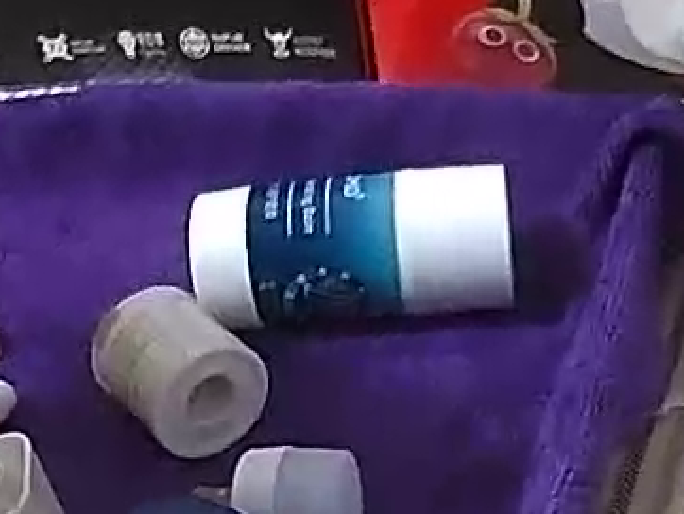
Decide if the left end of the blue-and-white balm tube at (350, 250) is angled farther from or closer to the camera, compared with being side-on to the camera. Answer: farther
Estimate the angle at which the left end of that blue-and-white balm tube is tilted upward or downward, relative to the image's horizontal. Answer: down by 7 deg
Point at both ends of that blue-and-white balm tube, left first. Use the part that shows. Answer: (190, 274) and (511, 233)
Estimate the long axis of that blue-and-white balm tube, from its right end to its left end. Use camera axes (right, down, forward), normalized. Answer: x=-0.97, y=0.12, z=0.21
